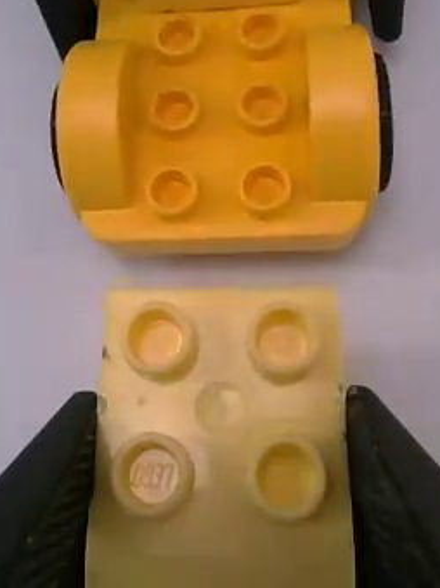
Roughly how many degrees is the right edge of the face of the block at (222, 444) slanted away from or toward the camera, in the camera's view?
4 deg toward.
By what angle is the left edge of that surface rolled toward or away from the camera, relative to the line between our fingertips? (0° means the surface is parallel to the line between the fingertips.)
3 deg away.
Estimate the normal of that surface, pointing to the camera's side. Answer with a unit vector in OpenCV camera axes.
[-0.07, -0.20, -0.98]
